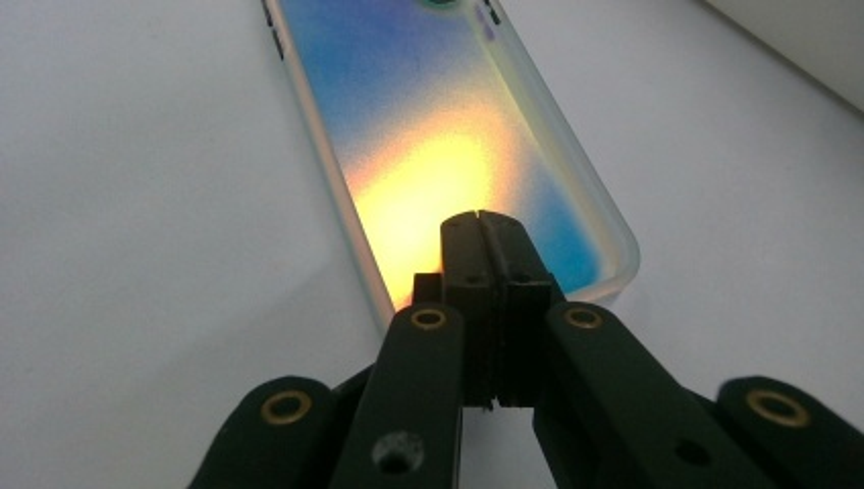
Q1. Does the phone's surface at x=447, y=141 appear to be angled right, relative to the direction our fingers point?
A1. yes

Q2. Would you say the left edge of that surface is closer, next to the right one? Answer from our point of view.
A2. yes

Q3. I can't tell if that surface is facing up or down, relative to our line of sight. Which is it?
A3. up

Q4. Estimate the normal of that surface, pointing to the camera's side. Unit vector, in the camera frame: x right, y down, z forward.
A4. [0.22, -0.41, -0.88]

